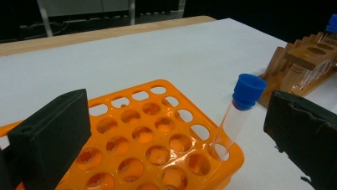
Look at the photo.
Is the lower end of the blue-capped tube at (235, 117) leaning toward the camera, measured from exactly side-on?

nope

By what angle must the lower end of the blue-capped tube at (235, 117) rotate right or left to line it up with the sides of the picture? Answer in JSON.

{"turn": "right", "degrees": 26}

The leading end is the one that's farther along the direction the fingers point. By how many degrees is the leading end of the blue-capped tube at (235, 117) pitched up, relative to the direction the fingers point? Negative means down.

-68

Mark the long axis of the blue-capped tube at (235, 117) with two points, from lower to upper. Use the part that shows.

(215, 158) and (255, 76)

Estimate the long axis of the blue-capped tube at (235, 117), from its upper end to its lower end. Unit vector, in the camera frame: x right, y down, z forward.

(-0.10, 0.76, 0.65)

